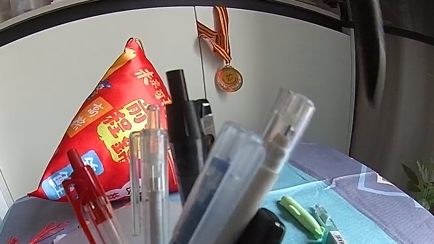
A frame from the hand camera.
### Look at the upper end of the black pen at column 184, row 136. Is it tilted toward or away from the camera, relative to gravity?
Away.

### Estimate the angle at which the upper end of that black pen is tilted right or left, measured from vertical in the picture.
6° left.

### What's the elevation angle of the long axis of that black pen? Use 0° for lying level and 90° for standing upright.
76°.

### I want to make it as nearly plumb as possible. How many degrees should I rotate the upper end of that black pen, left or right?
Turn it 1° right.

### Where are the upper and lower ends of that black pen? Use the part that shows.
column 176, row 70 and column 190, row 203

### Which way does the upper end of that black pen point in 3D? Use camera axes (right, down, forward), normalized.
(-0.07, -1.00, 0.02)

